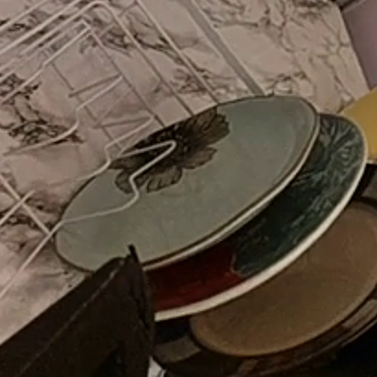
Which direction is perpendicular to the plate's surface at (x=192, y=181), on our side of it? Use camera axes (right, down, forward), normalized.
(-0.47, -0.79, -0.40)
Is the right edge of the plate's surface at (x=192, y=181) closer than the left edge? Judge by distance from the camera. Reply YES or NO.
YES
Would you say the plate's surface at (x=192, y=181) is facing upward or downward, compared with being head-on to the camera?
Upward
